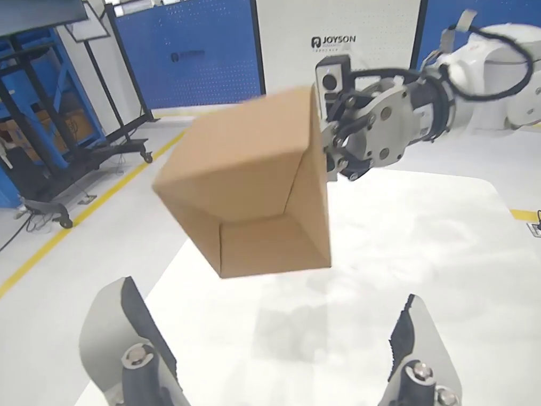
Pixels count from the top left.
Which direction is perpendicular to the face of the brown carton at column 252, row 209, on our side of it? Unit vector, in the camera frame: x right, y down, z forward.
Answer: x=-0.10, y=0.63, z=-0.77
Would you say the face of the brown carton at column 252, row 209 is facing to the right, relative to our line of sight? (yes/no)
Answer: no
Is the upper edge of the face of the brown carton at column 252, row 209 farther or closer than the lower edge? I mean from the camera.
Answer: closer
